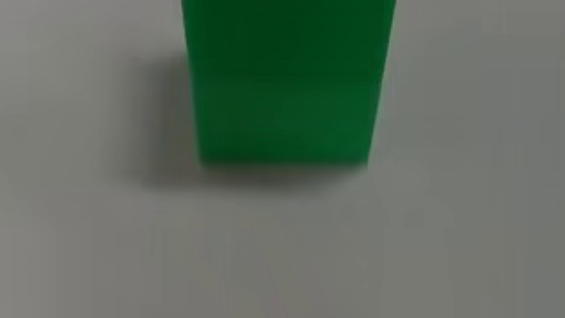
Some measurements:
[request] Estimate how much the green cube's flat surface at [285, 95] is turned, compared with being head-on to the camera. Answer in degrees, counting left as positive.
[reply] -2
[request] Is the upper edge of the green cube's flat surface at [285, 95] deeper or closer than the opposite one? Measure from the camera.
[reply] Closer.
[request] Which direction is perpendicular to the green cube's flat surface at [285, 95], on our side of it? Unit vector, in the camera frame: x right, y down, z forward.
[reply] (0.02, 0.69, -0.72)
